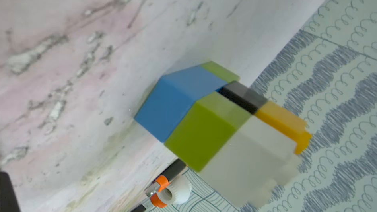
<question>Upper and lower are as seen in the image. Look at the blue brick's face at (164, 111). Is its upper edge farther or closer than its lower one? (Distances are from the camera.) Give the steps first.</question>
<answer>Normal (right, down, forward): x=-0.39, y=0.20, z=-0.90
Result: closer</answer>
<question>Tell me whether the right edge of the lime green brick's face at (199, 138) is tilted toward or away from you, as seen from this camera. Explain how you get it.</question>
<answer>Normal (right, down, forward): x=-0.35, y=0.21, z=-0.91
Result: toward</answer>
